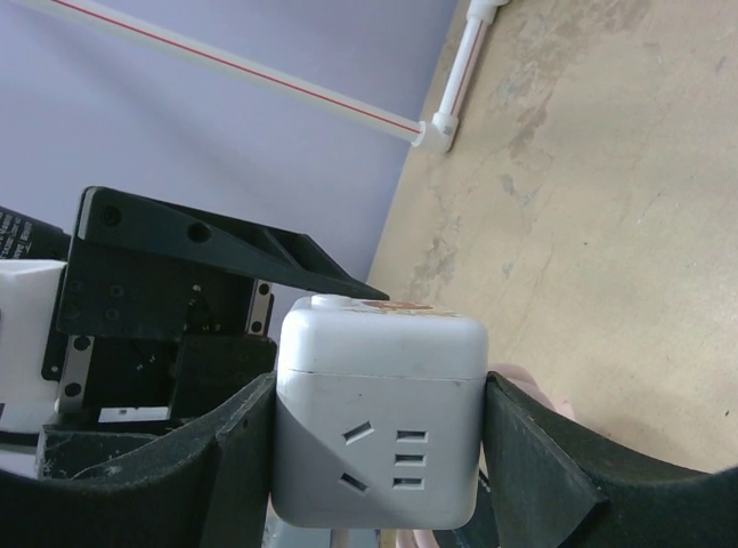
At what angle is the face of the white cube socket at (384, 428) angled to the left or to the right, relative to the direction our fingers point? 6 deg right.
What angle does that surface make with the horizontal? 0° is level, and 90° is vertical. 71 deg.
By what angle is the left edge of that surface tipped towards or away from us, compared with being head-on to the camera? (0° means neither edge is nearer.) 4 deg towards.
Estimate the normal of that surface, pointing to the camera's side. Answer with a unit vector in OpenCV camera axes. (0.04, 0.06, -1.00)
